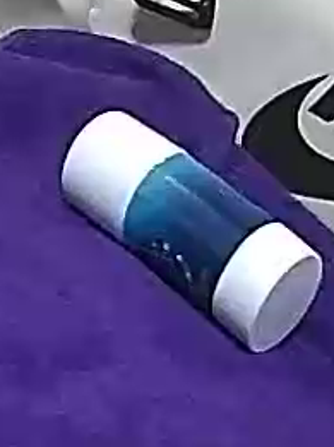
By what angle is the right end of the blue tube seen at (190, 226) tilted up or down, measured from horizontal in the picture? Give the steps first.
Ends: right (301, 323); left (73, 137)
Result: Down by 39°
